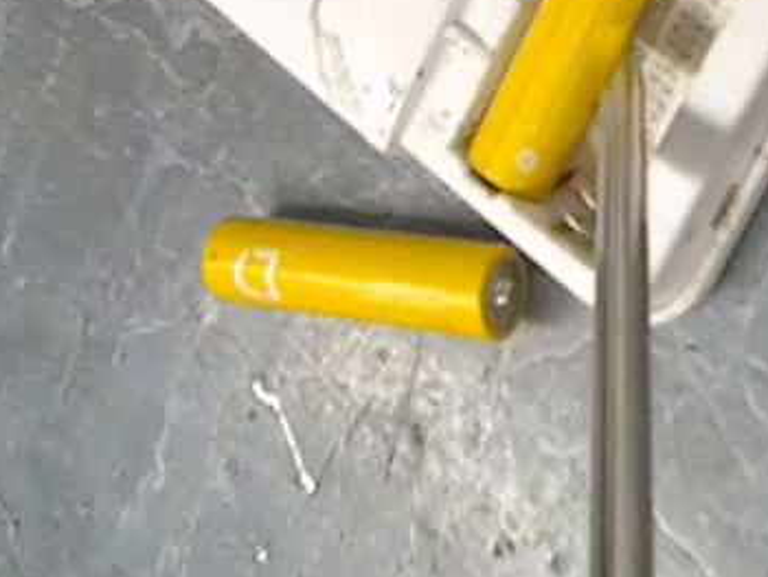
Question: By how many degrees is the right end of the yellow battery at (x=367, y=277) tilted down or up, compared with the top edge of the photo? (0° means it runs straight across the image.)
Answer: 8 degrees down.

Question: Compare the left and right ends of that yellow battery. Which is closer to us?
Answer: Right.

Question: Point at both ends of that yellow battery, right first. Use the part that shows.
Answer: (x=525, y=298) and (x=205, y=256)

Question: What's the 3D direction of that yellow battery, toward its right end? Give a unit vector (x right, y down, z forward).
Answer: [0.81, 0.12, -0.58]

